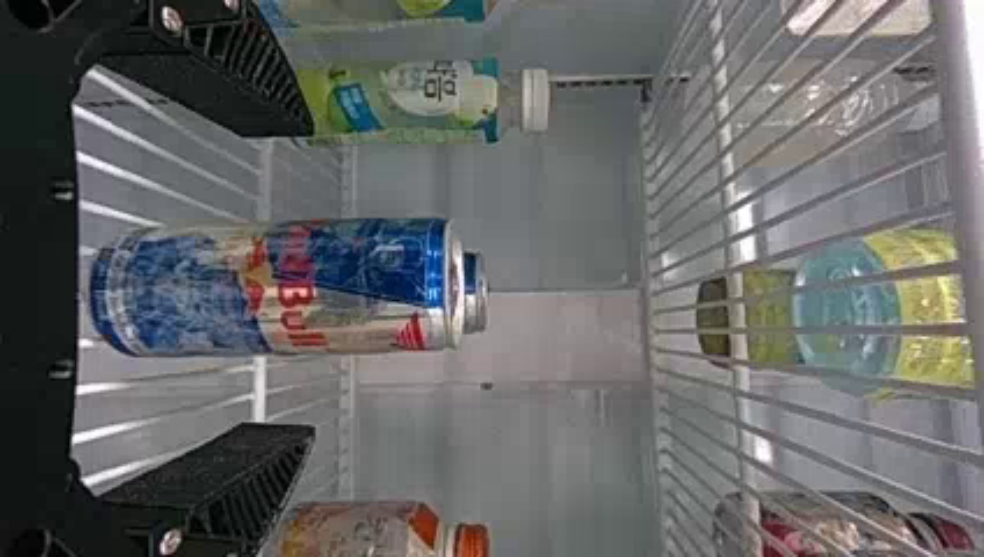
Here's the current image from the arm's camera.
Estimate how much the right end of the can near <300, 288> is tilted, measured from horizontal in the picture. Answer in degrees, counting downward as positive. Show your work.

Ends: right <464, 275>; left <90, 304>
Result: -4

